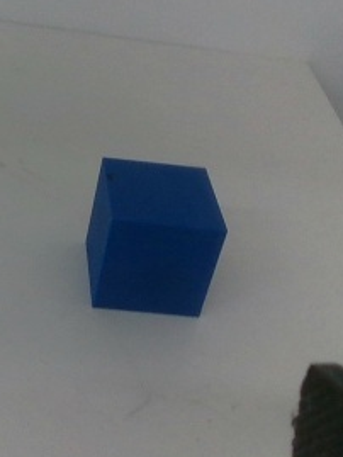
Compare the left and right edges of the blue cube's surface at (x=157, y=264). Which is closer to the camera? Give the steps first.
Normal (right, down, forward): [0.13, 0.64, -0.76]
Result: left
